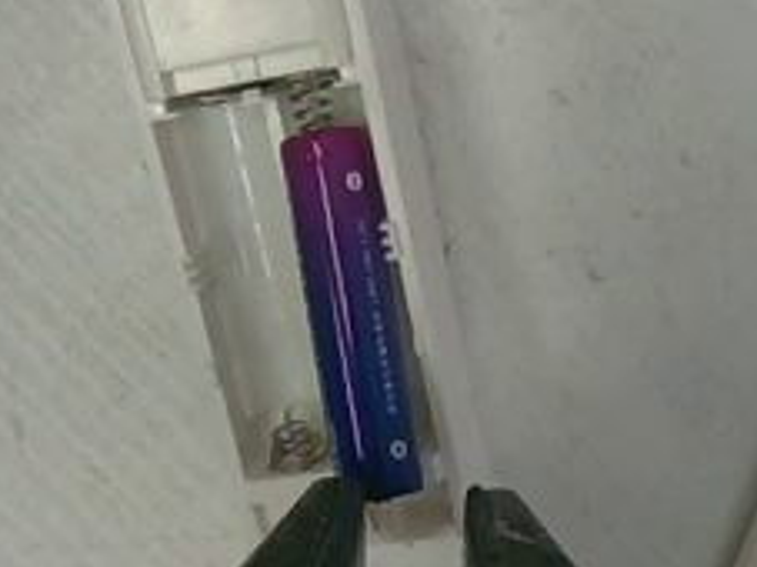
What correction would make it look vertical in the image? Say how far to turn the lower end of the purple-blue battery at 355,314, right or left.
turn it 9 degrees left
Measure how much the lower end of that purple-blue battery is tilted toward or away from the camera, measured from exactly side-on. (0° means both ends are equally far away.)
4 degrees away from the camera
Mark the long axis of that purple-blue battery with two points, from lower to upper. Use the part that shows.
385,498 and 326,128
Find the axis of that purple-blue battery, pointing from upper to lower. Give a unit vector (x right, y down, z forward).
(0.15, 0.99, 0.05)
